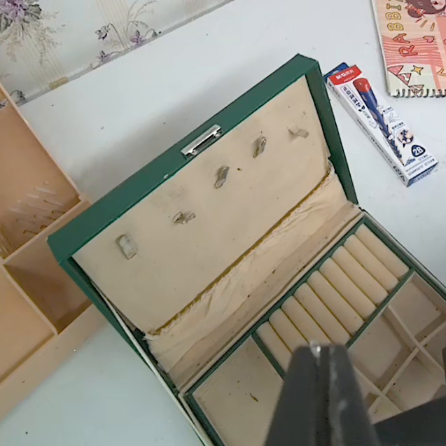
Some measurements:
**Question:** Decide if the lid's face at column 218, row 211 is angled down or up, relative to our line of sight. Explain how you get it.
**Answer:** Normal (right, down, forward): [0.53, 0.46, -0.71]
Result: down

